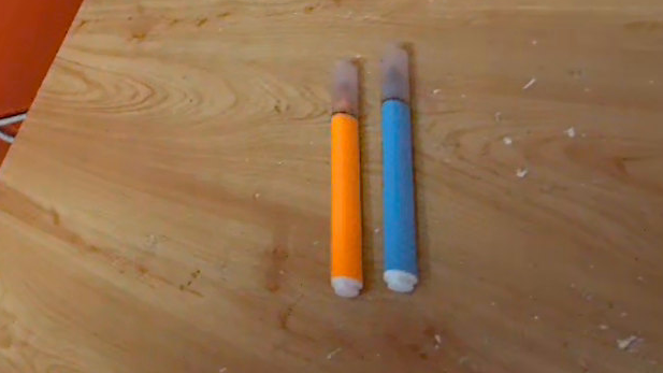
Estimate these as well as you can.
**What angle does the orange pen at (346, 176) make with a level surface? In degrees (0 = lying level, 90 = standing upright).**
1°

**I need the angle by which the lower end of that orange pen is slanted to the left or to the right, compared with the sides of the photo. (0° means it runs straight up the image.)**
to the right by 1°

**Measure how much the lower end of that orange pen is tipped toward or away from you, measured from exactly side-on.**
toward me by 30°

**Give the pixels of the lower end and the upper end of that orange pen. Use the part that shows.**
(347, 296) and (344, 60)

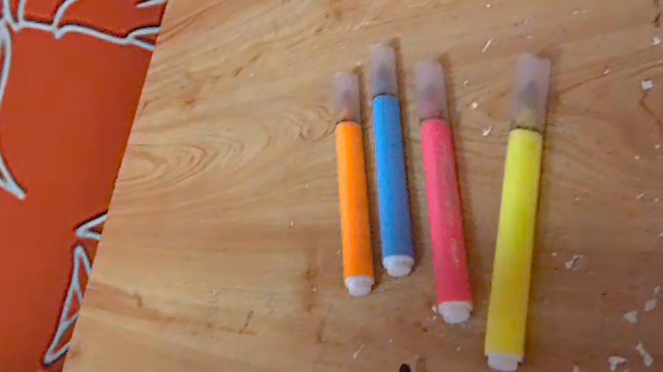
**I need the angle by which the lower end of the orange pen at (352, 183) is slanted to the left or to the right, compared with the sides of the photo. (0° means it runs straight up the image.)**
to the right by 4°

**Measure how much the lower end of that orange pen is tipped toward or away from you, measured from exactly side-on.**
toward me by 32°

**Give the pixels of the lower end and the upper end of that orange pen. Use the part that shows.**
(360, 295) and (344, 72)

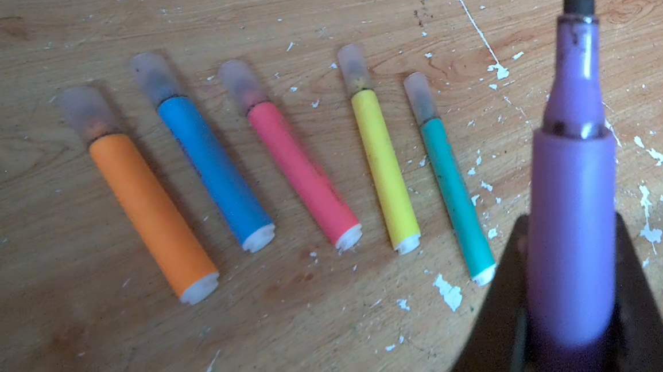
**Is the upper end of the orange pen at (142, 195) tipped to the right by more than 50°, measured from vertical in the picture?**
no

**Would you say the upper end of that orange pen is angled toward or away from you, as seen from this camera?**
away from me

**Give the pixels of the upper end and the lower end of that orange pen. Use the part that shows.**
(78, 85) and (203, 299)

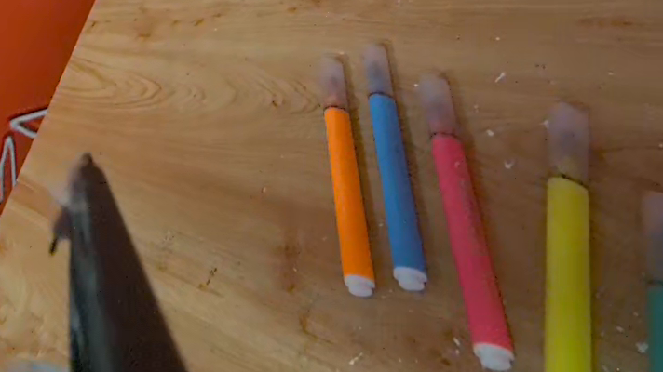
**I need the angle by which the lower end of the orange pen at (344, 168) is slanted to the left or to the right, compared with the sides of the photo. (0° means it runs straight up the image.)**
to the right by 7°

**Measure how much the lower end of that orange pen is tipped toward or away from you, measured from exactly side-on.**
toward me by 29°

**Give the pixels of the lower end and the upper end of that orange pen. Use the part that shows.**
(361, 296) and (330, 57)

